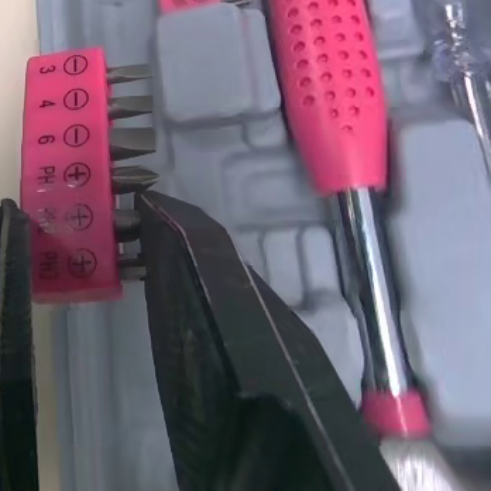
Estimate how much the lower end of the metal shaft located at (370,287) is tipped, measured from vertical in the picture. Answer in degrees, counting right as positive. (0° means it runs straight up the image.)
11
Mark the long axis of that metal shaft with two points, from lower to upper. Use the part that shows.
(391,394) and (351,190)
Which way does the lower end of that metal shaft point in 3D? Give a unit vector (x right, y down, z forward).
(0.11, 0.99, -0.09)
